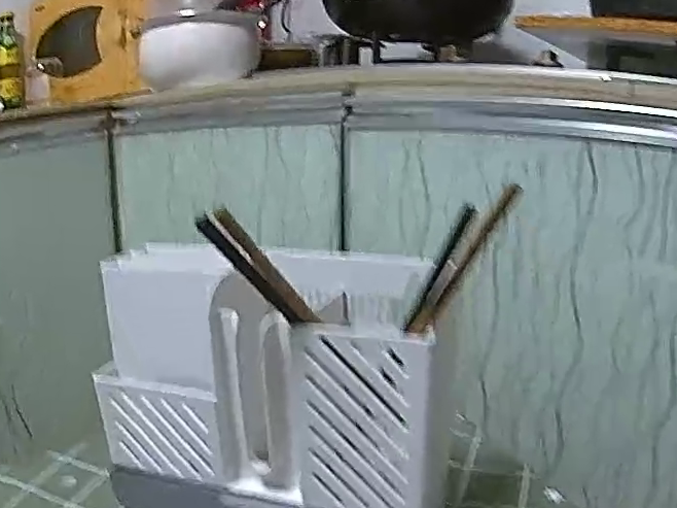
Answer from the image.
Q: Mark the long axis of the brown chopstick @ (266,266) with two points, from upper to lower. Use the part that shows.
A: (217,209) and (315,324)
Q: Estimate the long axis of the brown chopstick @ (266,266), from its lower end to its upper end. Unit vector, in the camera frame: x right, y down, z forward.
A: (-0.54, -0.71, -0.46)
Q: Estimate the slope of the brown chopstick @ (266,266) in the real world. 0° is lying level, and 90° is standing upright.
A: 53 deg.
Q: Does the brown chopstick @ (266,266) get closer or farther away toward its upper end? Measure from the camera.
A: Closer.
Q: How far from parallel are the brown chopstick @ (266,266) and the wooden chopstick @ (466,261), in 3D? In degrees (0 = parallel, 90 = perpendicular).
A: 53 deg.
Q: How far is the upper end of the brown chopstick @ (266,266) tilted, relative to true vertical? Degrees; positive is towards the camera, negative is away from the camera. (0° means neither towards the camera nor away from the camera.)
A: 15
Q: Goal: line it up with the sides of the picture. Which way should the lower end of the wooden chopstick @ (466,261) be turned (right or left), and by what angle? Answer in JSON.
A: {"turn": "right", "degrees": 33}
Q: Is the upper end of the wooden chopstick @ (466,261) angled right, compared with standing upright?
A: Yep.
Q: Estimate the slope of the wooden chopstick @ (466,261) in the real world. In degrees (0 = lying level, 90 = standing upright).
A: 60 deg.
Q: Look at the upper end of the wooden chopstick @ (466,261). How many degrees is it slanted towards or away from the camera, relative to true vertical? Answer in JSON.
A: {"direction": "towards", "degrees": 17}
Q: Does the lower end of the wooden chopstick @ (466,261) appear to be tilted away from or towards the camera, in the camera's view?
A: Away.
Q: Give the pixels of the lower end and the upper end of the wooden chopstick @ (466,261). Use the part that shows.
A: (417,339) and (516,184)
